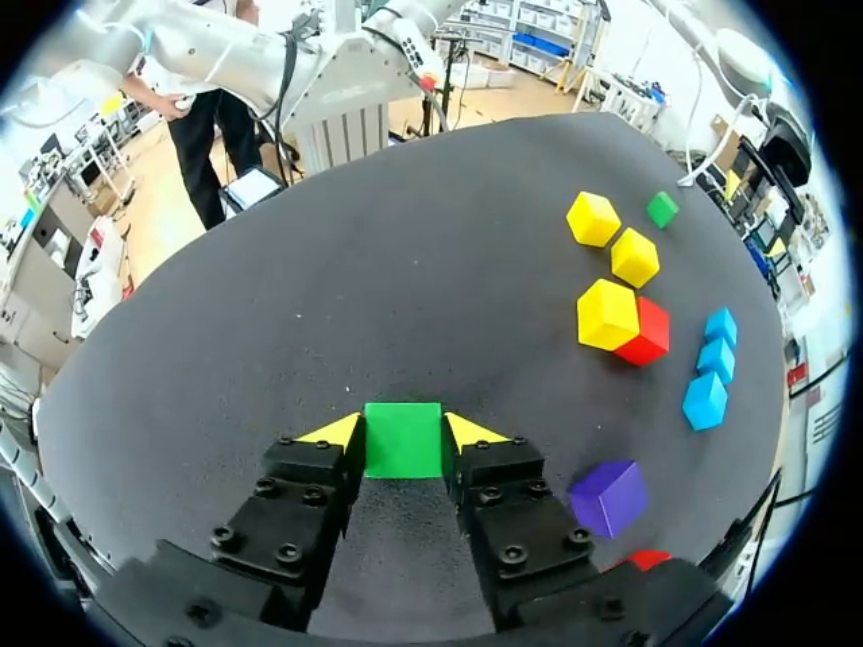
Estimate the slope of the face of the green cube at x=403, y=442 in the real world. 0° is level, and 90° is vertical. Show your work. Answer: Normal (right, down, forward): [0.10, -0.37, -0.92]
Up: [0.09, -0.43, -0.90]
Result: 4 degrees
